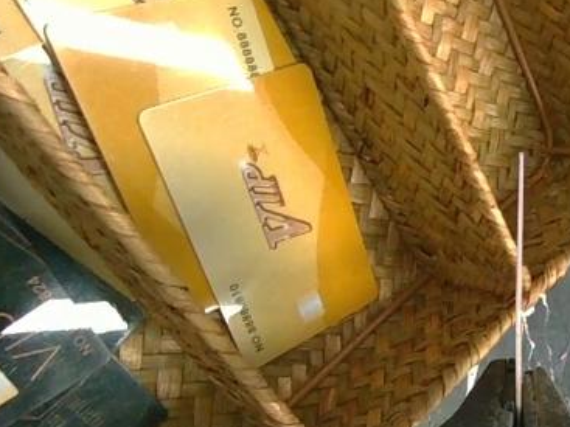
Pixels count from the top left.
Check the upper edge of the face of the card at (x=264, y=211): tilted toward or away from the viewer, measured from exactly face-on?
toward
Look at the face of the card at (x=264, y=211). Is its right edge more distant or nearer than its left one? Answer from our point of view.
more distant
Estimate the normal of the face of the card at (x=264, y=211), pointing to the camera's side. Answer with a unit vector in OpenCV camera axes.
x=0.47, y=0.13, z=-0.87
